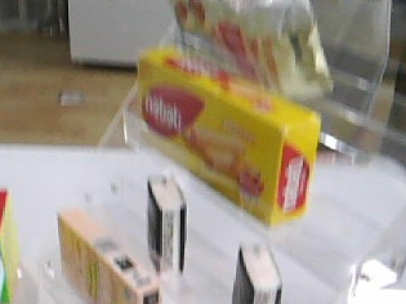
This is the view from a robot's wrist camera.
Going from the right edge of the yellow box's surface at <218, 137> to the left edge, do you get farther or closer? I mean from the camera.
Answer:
farther
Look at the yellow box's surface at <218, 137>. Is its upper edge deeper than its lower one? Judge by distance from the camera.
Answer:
no
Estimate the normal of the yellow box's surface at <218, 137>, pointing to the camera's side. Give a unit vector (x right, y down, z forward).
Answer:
[-0.79, 0.24, -0.56]
